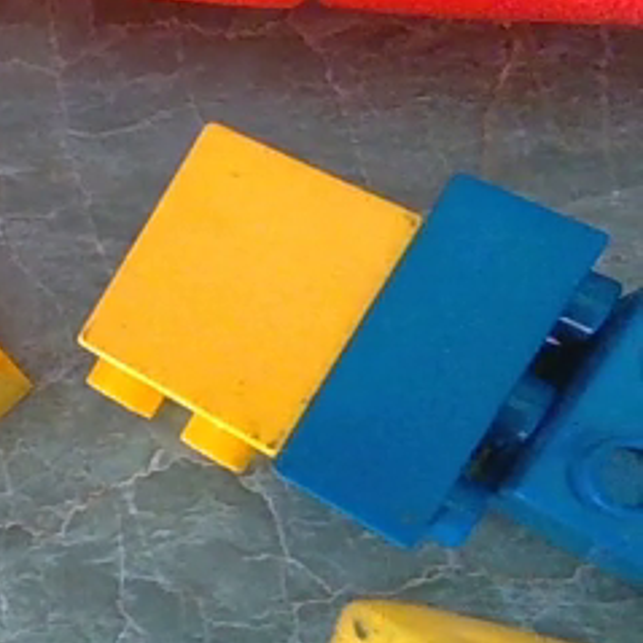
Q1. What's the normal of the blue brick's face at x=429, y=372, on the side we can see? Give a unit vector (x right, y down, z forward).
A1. x=0.04, y=-0.13, z=-0.99

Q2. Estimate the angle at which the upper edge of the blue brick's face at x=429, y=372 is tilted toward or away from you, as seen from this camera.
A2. Away from me by 5 deg.

